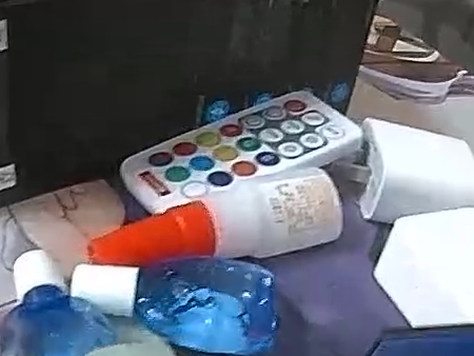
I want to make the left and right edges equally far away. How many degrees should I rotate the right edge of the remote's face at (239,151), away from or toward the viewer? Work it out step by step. Normal (right, down, forward): [-0.04, -0.78, -0.63]
Result: Turn it away from the viewer by 4 degrees
